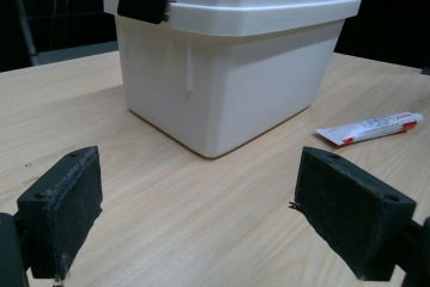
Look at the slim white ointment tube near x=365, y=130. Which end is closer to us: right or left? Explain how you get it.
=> Ends: right x=423, y=117; left x=319, y=139
Axis, left to right (right, down, forward): x=0.93, y=-0.18, z=0.32
Result: Left
